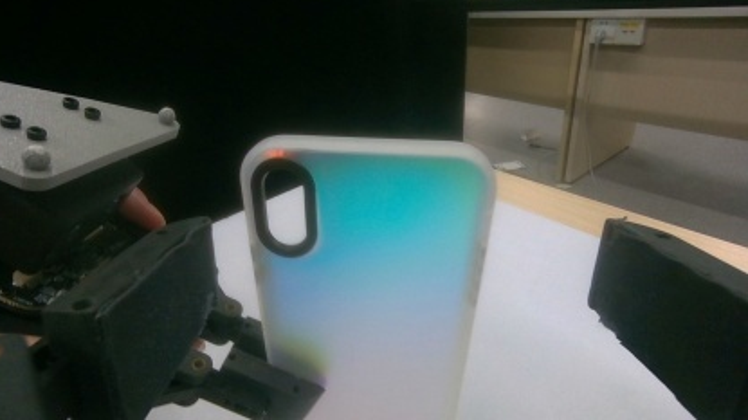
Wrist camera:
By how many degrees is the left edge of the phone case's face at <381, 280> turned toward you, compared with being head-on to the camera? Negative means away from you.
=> -3
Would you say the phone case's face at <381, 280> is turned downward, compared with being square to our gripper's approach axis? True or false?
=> true
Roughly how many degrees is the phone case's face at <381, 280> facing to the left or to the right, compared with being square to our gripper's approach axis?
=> 5° left
